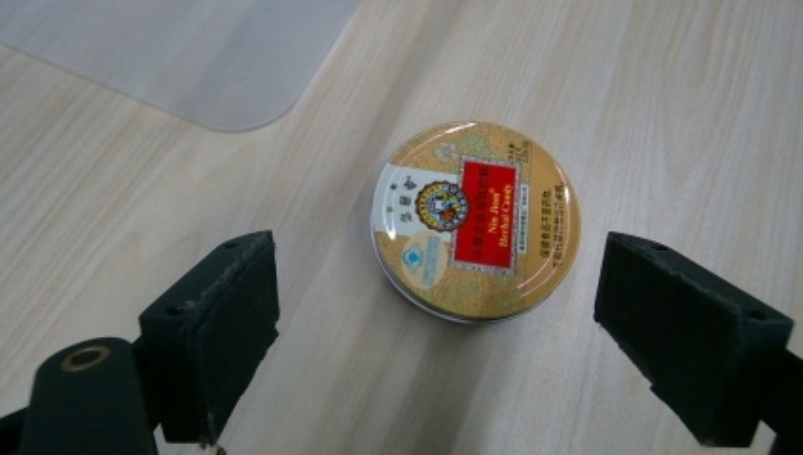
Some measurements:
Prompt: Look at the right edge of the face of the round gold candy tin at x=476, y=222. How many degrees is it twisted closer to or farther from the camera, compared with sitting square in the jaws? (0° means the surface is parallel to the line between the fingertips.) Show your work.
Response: Normal (right, down, forward): x=0.03, y=-0.33, z=-0.94
Line between the fingertips: x=1.00, y=0.01, z=0.00
Result: farther from the camera by 2 deg

